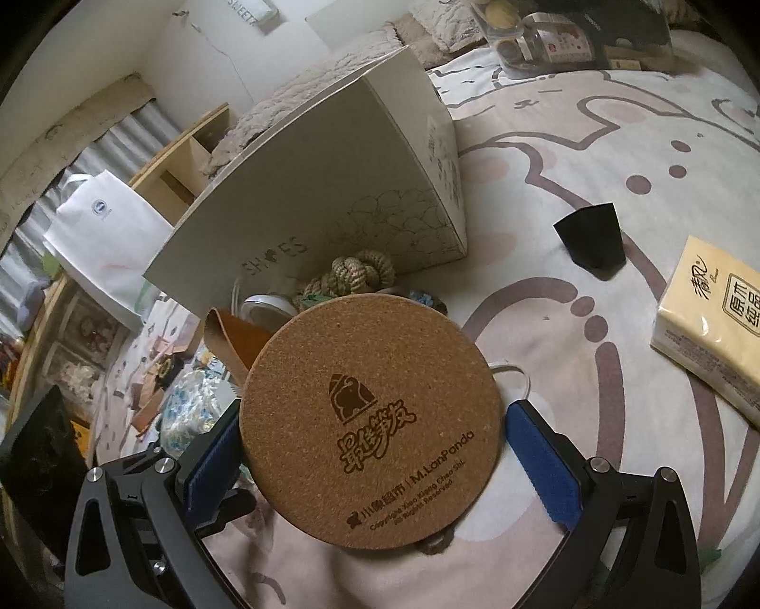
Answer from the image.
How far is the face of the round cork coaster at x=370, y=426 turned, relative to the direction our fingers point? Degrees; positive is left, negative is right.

-9

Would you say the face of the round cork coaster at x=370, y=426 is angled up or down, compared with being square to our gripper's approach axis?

up

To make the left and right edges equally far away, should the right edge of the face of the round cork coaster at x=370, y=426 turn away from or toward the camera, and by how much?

turn it 6° toward the camera

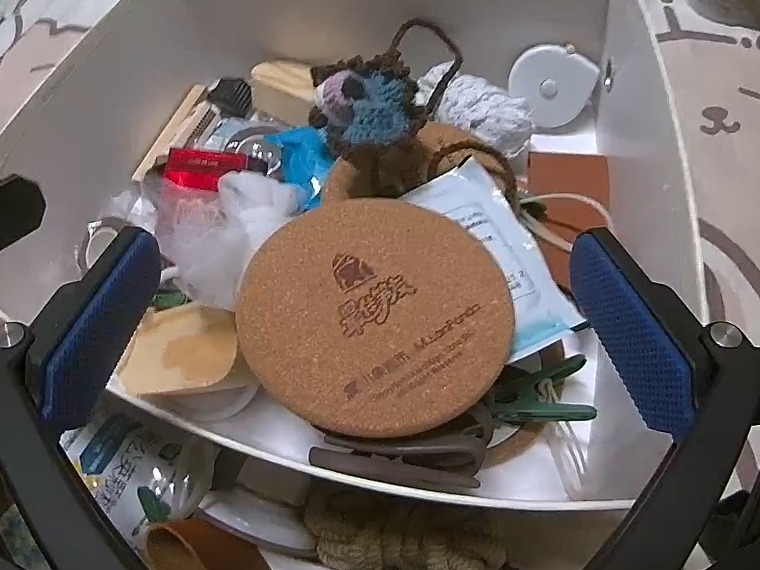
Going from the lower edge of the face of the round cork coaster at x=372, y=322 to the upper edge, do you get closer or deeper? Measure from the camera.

deeper

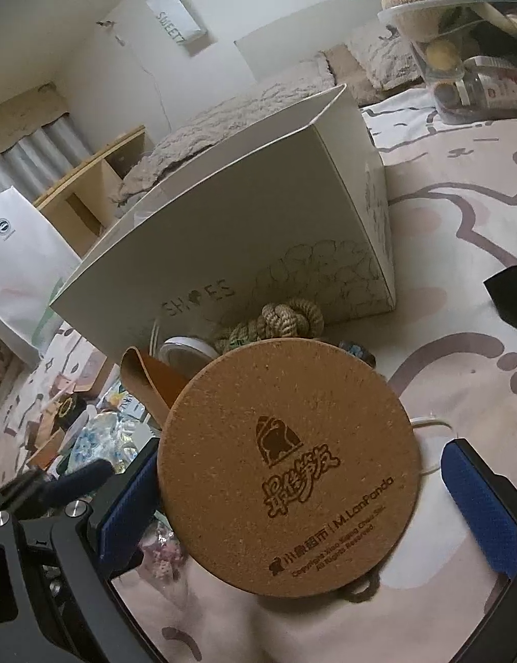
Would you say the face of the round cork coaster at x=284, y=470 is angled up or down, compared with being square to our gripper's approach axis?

up

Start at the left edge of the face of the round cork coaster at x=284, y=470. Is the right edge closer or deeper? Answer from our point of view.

deeper

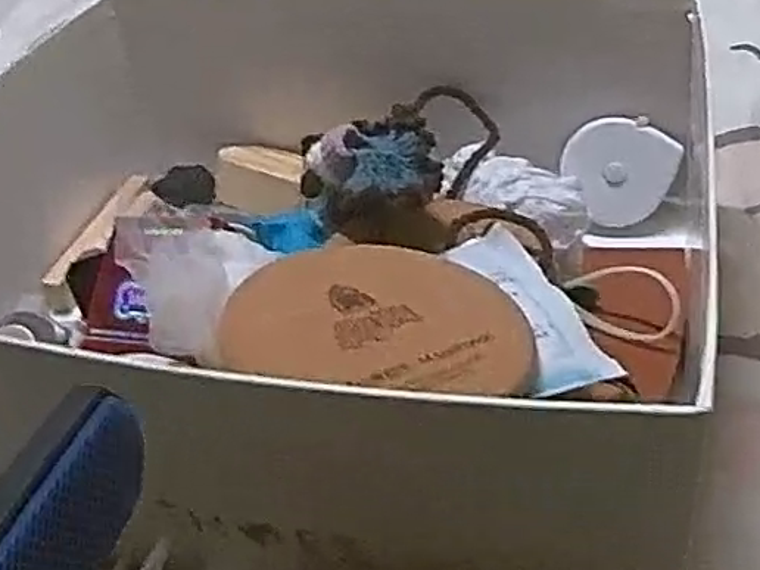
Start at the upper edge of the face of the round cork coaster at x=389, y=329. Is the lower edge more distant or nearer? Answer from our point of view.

nearer

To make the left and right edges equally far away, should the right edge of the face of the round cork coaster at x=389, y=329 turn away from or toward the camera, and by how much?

turn it 5° toward the camera

